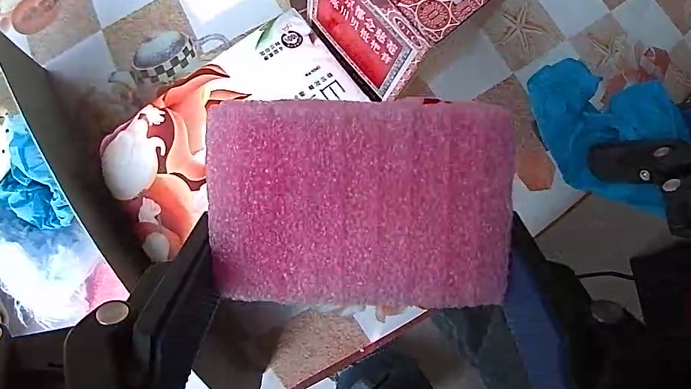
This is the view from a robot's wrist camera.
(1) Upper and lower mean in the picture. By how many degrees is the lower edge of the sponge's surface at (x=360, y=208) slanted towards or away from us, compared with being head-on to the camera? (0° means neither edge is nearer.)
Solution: 14 degrees away
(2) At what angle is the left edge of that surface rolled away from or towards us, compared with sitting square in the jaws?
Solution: 1 degree away
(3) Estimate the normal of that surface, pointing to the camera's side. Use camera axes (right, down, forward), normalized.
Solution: [-0.02, 0.21, -0.98]
